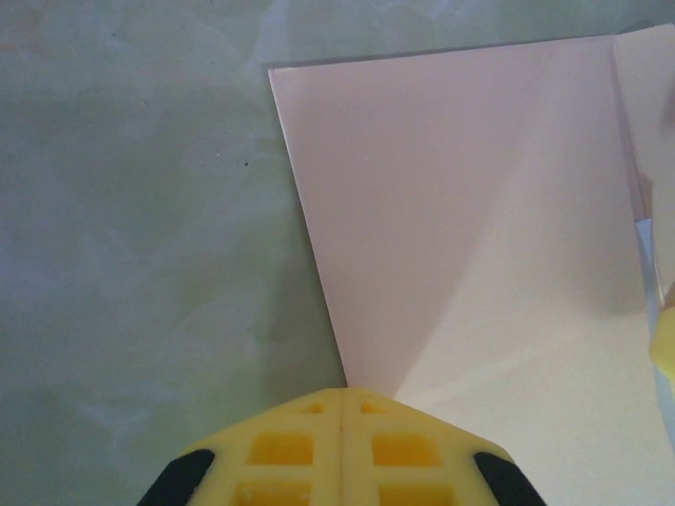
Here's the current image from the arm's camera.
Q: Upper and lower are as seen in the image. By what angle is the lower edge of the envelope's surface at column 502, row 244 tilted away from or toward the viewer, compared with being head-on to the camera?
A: 2 deg toward
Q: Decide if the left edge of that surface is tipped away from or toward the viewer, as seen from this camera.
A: toward
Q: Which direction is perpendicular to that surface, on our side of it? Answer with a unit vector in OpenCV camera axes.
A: x=0.33, y=-0.01, z=-0.94
